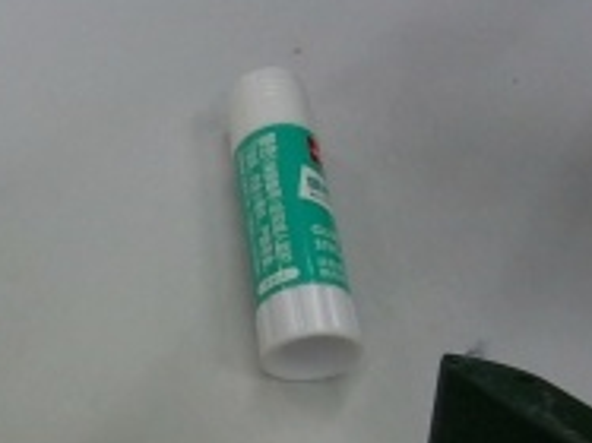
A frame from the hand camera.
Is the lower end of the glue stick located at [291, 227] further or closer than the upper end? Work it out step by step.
Ends: lower [319, 378]; upper [262, 69]
Axis, upper to lower (right, down, forward): [0.16, 0.77, -0.62]
Result: Closer
